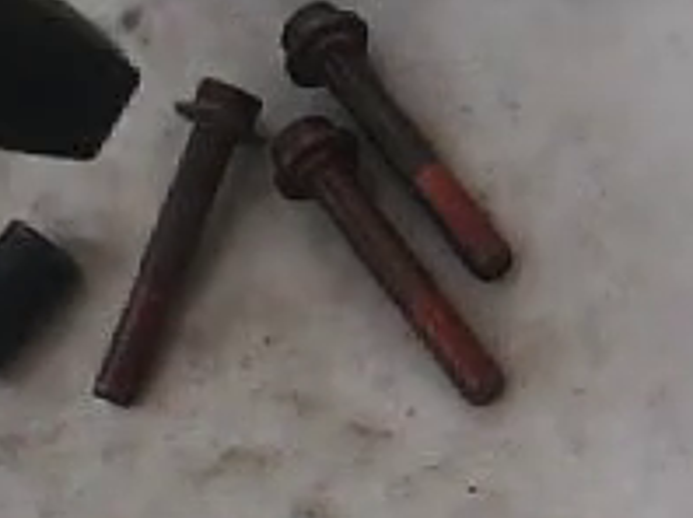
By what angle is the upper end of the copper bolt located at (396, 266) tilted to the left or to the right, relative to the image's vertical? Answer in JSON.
{"direction": "left", "degrees": 37}
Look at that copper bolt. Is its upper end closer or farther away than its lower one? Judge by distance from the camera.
Farther away
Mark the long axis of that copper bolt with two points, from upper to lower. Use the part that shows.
(290, 127) and (498, 400)
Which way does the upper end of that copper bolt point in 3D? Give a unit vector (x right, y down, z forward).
x=-0.54, y=-0.72, z=0.44
